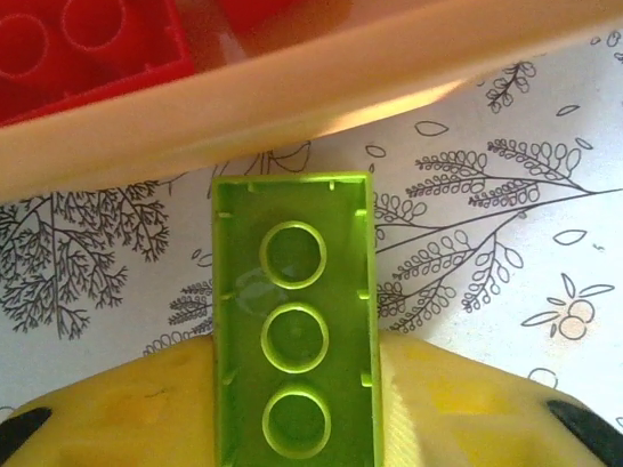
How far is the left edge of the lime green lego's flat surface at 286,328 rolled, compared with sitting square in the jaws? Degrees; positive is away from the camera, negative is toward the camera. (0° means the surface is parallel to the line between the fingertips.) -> 7
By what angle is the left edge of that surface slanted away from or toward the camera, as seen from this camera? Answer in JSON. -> {"direction": "away", "degrees": 8}
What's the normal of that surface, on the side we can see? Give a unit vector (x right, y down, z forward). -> [-0.08, -0.04, -1.00]
